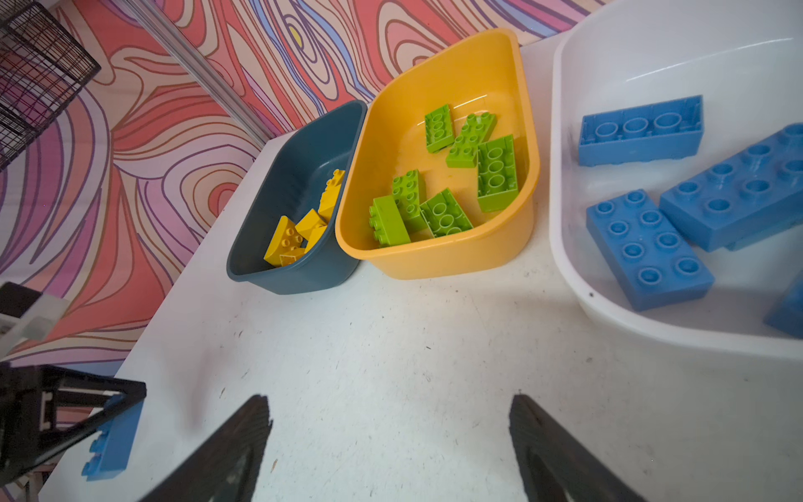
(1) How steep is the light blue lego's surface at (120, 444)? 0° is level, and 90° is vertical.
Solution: 90°
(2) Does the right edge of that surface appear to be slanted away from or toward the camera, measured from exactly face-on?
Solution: away
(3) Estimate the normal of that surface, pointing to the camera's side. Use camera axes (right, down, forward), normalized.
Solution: (0.87, -0.42, -0.25)
